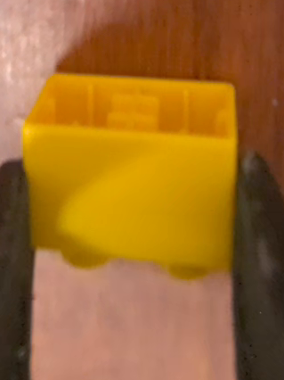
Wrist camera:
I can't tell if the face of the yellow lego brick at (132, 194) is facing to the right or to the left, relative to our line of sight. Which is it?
to the left
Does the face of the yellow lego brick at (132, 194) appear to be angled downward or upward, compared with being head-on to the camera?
downward
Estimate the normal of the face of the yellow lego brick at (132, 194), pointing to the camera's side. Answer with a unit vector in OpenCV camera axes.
x=-0.10, y=0.65, z=-0.75
